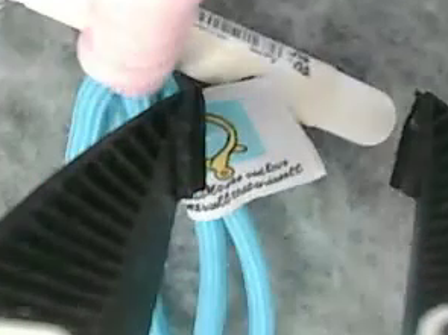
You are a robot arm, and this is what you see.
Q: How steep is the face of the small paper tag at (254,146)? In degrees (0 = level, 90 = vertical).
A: 37°
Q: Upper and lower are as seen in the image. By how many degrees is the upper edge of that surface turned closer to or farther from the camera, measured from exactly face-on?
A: Farther from the camera by 3°
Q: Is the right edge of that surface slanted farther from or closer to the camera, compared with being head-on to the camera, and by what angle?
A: Farther from the camera by 8°
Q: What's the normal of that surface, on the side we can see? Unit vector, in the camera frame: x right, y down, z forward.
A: [0.09, -0.02, -1.00]
